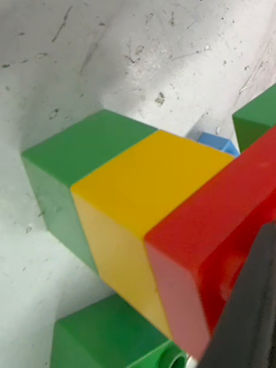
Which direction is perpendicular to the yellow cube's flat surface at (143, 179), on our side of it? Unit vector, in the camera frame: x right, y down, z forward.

[-0.30, -0.80, -0.53]

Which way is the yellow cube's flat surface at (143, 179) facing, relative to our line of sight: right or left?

left

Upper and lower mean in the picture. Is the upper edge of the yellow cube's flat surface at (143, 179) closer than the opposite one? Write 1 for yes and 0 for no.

0

